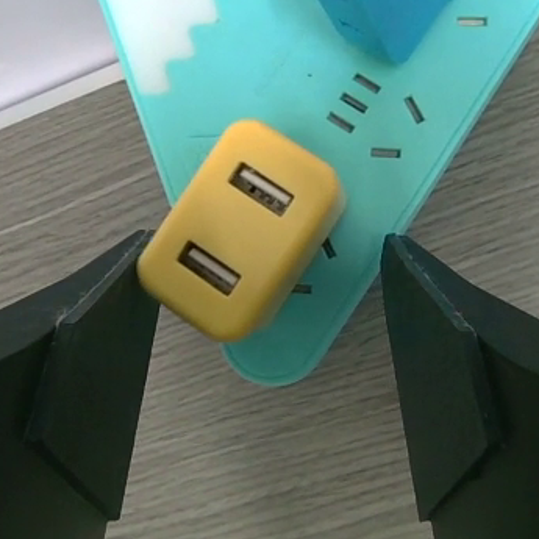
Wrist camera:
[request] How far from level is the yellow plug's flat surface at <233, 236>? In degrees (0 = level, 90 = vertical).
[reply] 17 degrees.
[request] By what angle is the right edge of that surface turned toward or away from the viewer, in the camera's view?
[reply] Toward by 5 degrees.
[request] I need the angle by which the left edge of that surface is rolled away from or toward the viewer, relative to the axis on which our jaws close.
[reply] Away by 1 degree.
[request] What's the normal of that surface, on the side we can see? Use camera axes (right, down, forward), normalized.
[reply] (-0.03, 0.03, -1.00)
